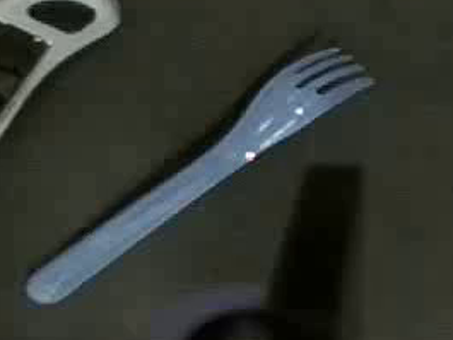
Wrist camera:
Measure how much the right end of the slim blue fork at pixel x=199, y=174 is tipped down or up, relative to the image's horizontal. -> up by 37°
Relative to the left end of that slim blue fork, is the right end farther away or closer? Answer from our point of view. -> closer
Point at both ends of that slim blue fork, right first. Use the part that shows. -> x=353, y=55 and x=33, y=301
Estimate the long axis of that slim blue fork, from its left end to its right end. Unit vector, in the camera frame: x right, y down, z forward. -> x=0.75, y=-0.58, z=-0.33
